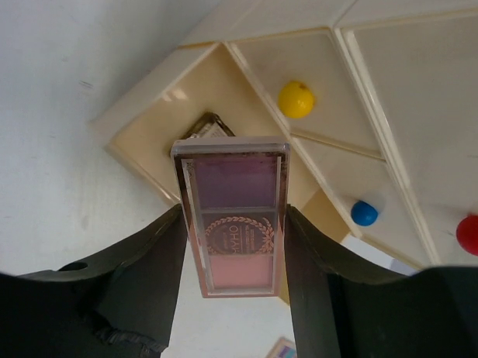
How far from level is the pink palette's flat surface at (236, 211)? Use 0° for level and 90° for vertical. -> 36 degrees
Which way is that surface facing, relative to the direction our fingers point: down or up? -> Up
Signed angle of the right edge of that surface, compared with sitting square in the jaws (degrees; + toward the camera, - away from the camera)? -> -1
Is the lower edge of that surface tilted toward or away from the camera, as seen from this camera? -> Away
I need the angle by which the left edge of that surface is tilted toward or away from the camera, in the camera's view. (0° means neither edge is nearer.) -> Away by 2 degrees
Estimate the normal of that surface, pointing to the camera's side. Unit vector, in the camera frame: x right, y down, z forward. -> [-0.02, 0.59, -0.80]
